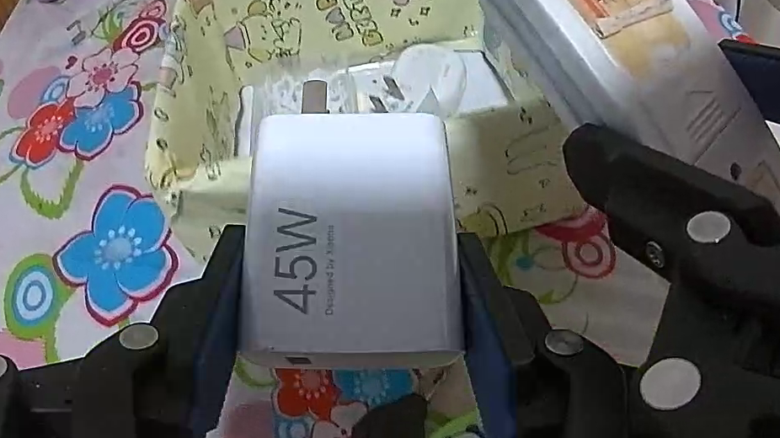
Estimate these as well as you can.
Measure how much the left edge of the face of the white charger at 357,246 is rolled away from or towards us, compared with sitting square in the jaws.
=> away by 2 degrees
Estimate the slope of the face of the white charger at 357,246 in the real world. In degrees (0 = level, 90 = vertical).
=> 11 degrees
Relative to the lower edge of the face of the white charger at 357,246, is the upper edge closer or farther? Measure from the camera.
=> farther
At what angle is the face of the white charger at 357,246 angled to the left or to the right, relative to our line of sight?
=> 0 degrees
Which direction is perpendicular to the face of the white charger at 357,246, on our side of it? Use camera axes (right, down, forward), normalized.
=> (0.05, -0.39, -0.92)
